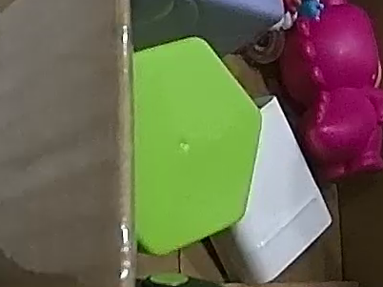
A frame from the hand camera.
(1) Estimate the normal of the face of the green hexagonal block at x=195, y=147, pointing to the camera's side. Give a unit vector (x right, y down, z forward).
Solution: (0.55, -0.12, -0.82)
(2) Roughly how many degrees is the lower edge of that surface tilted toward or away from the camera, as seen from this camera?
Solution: 8 deg toward the camera
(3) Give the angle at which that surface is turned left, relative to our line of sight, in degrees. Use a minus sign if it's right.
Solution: -34
